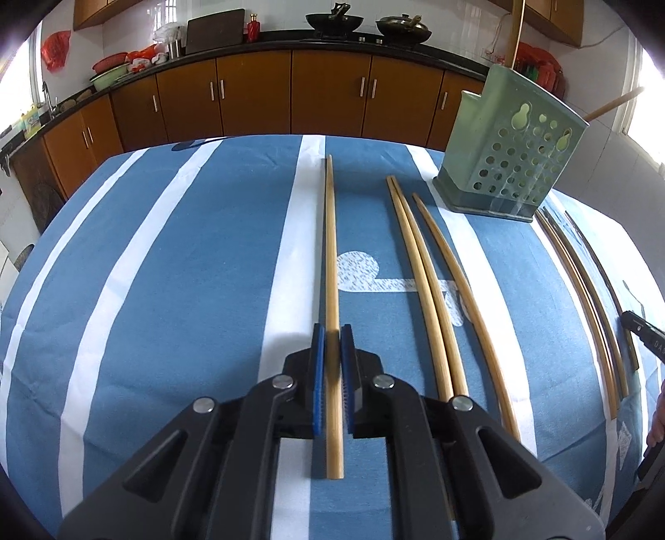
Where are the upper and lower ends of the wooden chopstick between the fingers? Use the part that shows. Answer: (329, 155) and (335, 479)
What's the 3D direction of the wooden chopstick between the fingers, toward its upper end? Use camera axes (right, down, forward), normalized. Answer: x=-0.02, y=-0.78, z=0.63
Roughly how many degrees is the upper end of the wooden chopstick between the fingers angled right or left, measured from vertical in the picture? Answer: Left by 1°
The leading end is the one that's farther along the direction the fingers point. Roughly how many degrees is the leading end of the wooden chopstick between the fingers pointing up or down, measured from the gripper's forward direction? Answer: Up by 36°
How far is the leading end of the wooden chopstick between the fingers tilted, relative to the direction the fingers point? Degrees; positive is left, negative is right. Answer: 1
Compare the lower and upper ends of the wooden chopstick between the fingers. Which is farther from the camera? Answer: Upper
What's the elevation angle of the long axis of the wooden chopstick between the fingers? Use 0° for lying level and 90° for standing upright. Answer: 0°
